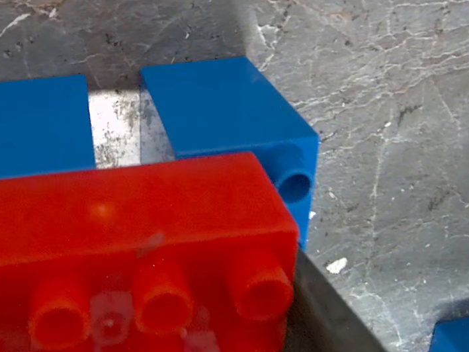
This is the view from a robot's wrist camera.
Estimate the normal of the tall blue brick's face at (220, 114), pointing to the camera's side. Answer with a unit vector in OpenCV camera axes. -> (0.09, -0.77, -0.63)
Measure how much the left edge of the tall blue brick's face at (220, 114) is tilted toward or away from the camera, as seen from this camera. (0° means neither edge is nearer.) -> 7° toward the camera.
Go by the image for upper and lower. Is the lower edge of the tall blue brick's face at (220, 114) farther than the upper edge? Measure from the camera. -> Nope.
